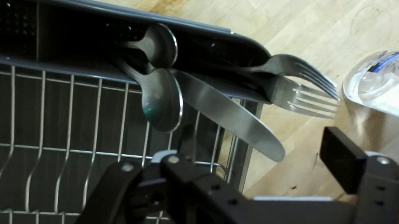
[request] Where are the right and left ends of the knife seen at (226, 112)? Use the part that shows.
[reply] (285, 155) and (168, 71)
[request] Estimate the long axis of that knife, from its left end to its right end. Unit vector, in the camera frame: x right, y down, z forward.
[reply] x=0.75, y=0.57, z=-0.35
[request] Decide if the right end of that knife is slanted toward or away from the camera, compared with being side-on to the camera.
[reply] Toward the camera.
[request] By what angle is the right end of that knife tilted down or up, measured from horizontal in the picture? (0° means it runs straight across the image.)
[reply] Down by 36°.
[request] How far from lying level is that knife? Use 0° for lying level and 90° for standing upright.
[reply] 36°.
